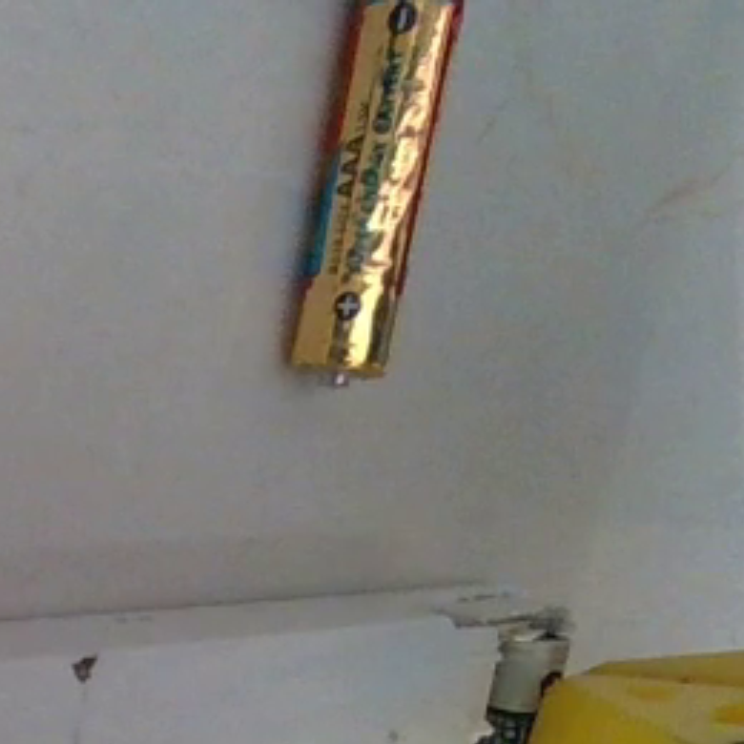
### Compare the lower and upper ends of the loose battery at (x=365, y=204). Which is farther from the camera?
the upper end

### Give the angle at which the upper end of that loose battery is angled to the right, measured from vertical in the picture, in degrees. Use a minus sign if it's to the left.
12

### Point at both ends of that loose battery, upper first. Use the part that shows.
(x=408, y=1) and (x=328, y=384)

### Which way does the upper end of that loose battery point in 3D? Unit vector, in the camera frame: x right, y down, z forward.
[0.16, -0.98, 0.09]

